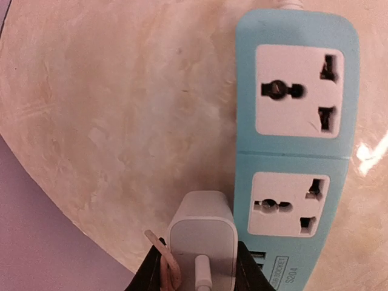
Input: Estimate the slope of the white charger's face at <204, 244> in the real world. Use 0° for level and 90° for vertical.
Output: 20°
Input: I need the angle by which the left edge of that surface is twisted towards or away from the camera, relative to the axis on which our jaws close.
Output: Away by 4°
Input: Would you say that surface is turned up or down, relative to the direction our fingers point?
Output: Up
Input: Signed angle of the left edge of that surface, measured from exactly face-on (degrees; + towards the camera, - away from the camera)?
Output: -2
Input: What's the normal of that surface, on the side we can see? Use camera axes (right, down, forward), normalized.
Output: x=-0.07, y=0.05, z=-1.00
